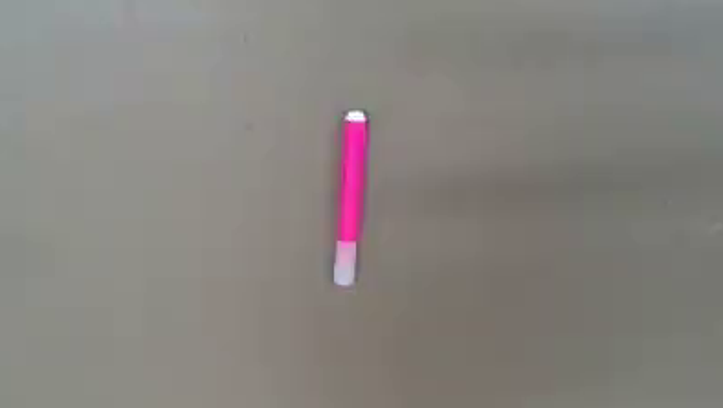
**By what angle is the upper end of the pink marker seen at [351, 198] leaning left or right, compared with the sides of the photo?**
5 degrees right

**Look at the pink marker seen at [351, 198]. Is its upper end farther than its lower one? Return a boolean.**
False

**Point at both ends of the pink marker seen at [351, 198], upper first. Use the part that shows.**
[359, 110] and [343, 286]

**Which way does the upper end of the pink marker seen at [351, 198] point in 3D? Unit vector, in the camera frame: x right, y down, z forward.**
(0.09, -0.97, -0.24)

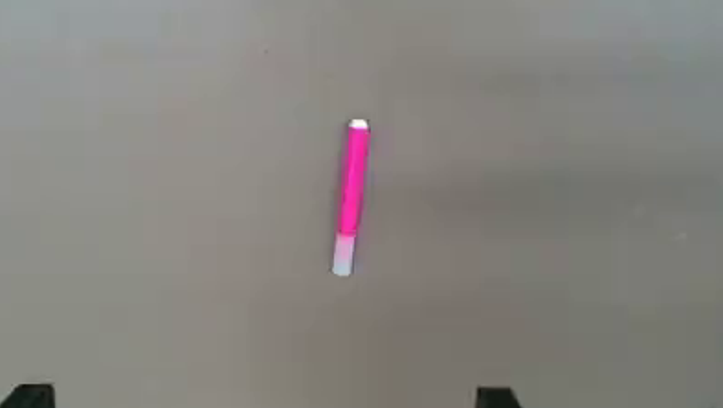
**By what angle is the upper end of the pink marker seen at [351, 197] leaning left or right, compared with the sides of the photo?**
7 degrees right

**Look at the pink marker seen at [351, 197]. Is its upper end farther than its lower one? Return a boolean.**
False

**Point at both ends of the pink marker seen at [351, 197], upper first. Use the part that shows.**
[361, 119] and [340, 276]

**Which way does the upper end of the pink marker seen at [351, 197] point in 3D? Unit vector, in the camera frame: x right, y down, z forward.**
(0.13, -0.97, -0.21)

